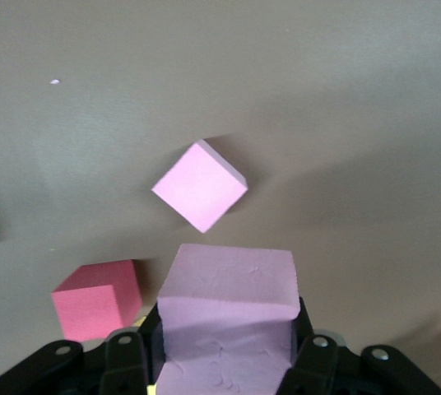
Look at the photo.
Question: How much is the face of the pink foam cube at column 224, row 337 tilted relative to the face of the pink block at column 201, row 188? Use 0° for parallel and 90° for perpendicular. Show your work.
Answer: Normal (right, down, forward): x=-0.10, y=0.25, z=-0.96
Other normal: x=-0.04, y=0.24, z=-0.97
Result: 4°

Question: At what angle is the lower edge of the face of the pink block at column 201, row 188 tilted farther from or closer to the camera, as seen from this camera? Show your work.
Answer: Normal (right, down, forward): x=-0.04, y=0.24, z=-0.97
Result: farther by 12°

